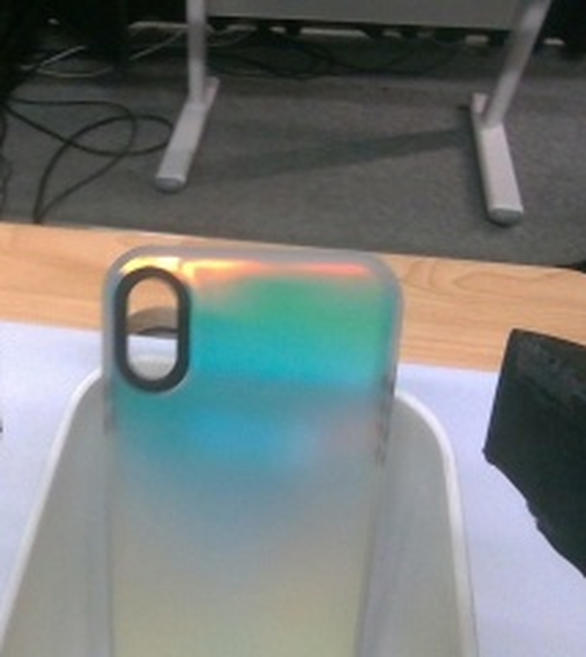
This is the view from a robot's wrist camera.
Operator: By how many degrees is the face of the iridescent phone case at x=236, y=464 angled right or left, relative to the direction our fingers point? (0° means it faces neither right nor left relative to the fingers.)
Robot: left by 5 degrees
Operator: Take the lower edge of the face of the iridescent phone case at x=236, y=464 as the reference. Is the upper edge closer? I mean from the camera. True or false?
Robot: true
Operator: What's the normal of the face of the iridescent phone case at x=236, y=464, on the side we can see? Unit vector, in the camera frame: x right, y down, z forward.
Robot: x=0.10, y=0.19, z=-0.98
